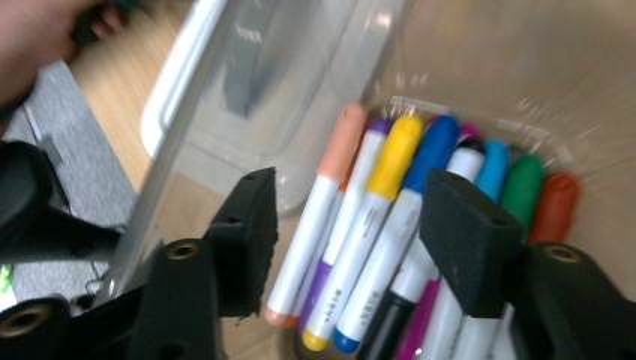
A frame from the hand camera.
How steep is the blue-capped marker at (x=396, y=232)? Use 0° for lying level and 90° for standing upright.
5°
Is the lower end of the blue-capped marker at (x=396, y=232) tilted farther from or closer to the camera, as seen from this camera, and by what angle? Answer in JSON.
{"direction": "farther", "degrees": 3}
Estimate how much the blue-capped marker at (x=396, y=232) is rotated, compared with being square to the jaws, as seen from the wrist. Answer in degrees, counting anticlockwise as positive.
-25
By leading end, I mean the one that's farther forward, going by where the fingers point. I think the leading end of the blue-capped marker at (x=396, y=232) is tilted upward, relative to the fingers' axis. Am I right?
Yes
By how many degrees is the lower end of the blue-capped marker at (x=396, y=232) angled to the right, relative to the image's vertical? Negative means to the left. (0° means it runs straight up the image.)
-24
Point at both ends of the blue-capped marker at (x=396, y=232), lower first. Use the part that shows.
(x=342, y=351) and (x=449, y=116)
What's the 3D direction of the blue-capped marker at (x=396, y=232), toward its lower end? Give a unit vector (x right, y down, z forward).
(-0.41, 0.91, 0.01)
